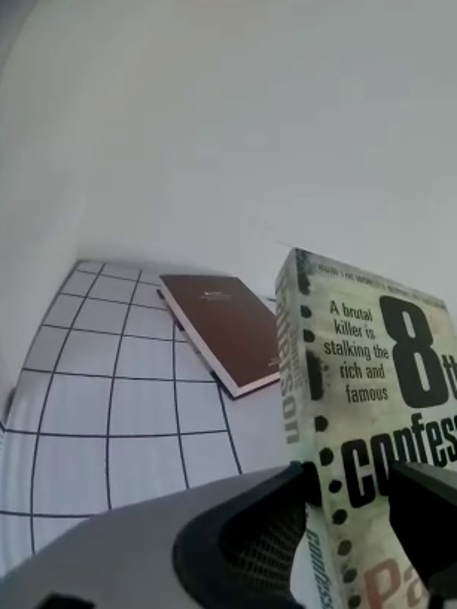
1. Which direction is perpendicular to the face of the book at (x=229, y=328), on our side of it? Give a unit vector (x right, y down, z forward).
[0.29, -0.82, -0.50]
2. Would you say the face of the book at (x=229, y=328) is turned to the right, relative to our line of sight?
yep
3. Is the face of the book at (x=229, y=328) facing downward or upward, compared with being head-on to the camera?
up
